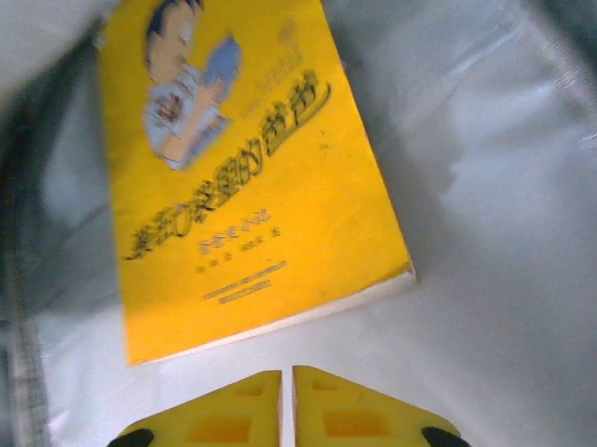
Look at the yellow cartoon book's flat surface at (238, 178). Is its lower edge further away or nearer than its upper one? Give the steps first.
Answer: Normal (right, down, forward): x=-0.53, y=-0.15, z=-0.83
Result: nearer
